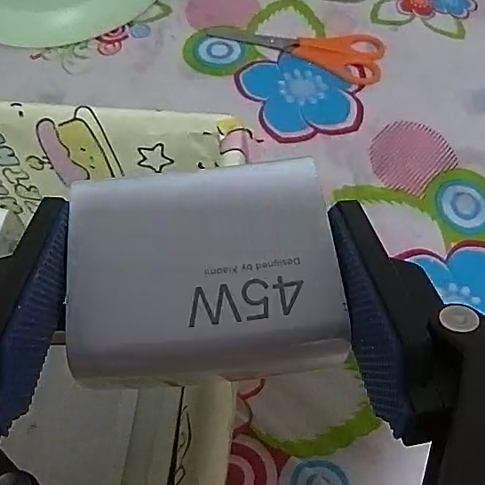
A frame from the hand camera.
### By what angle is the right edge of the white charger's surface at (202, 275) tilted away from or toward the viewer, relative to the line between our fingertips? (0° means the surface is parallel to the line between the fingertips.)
Toward by 3°.

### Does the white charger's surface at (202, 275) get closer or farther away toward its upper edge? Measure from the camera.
Farther away.

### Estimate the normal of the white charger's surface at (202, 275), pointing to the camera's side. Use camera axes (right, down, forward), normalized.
[0.02, -0.36, -0.93]

